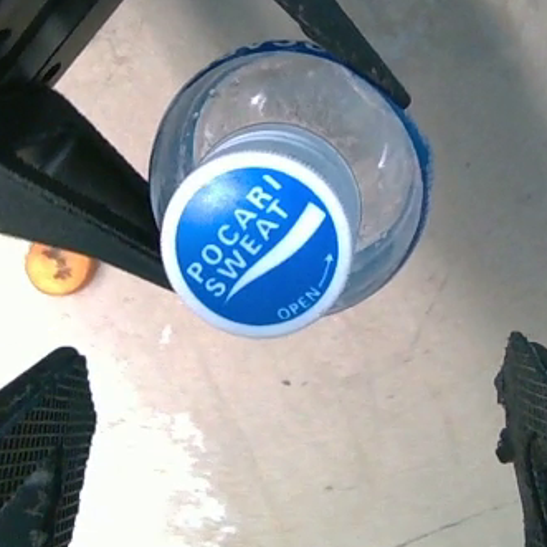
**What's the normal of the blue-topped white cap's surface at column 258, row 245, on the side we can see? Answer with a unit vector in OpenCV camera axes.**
[-0.12, 0.33, -0.94]

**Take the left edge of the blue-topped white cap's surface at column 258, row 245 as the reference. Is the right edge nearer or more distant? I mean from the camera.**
Nearer.

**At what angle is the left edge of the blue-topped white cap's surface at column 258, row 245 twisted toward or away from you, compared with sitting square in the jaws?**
5° away.

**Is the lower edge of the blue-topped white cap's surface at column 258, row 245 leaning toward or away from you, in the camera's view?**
Away.

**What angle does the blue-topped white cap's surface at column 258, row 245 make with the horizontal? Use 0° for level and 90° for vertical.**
19°.

